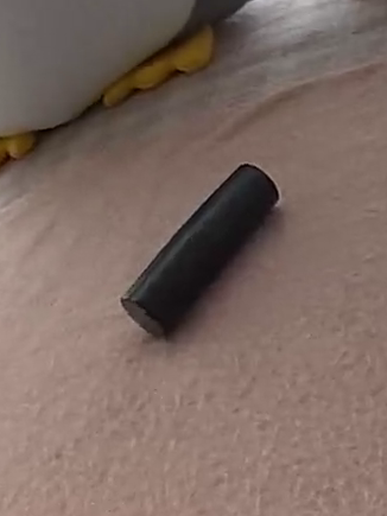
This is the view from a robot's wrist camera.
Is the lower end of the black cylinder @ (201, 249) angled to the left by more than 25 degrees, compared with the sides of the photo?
Yes
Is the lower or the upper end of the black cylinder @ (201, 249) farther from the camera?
Upper
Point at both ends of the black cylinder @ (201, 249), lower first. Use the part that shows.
(141, 327) and (267, 175)
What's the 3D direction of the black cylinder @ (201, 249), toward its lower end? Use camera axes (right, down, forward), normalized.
(-0.61, 0.73, -0.31)
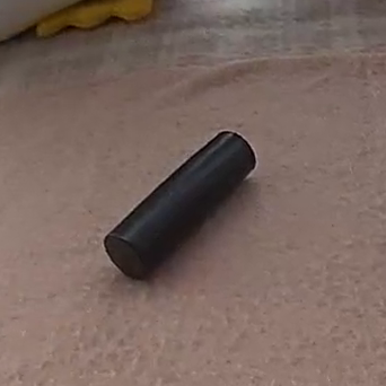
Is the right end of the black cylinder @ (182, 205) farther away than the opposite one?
Yes
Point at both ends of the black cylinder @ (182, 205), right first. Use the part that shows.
(249, 143) and (118, 270)
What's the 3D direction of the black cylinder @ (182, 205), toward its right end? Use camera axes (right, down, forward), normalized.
(0.63, -0.60, 0.49)
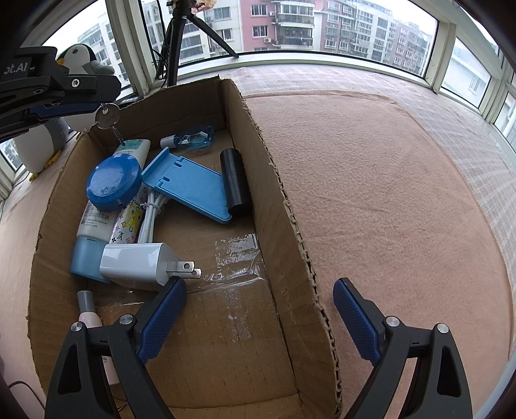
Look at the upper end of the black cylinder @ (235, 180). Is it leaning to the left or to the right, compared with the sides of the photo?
Left
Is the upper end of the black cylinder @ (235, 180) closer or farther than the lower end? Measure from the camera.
Farther
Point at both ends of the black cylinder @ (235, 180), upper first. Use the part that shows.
(229, 148) and (241, 213)
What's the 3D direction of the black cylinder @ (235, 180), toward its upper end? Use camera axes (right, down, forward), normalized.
(-0.21, -0.89, 0.41)
